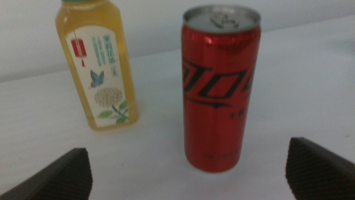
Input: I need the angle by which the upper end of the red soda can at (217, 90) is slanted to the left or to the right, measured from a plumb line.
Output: 1 degree right
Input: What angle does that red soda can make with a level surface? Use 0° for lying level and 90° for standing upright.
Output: 85 degrees
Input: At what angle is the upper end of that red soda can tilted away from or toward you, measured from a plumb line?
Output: 4 degrees away
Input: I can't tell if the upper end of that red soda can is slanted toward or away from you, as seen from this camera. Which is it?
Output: Toward
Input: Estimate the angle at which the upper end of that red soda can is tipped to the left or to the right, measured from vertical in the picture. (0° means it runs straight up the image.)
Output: 3 degrees right
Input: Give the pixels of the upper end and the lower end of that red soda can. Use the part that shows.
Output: (223, 5) and (213, 172)
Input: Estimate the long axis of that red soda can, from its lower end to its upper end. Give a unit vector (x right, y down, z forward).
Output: x=-0.04, y=-0.84, z=-0.54
